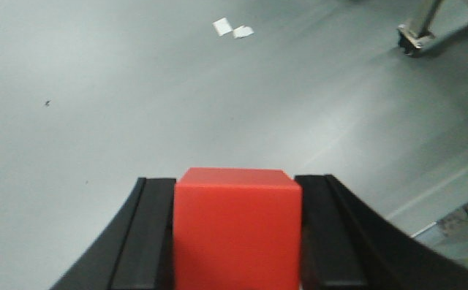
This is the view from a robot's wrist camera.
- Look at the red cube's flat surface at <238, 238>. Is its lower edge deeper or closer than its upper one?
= Deeper
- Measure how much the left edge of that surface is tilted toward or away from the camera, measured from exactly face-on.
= 7° toward the camera
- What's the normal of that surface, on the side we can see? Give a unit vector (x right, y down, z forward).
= (0.10, 0.12, -0.99)
